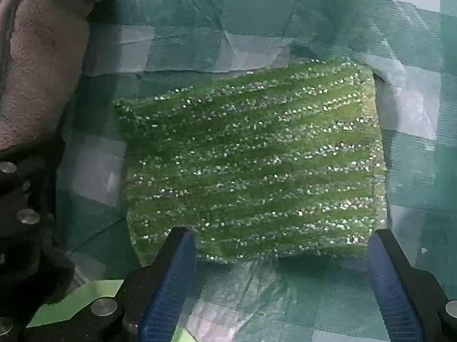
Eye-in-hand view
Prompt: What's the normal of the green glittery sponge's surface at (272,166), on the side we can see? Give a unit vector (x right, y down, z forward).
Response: [-0.19, 0.01, -0.98]

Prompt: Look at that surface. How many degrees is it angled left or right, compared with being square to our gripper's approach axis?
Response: Left by 3°

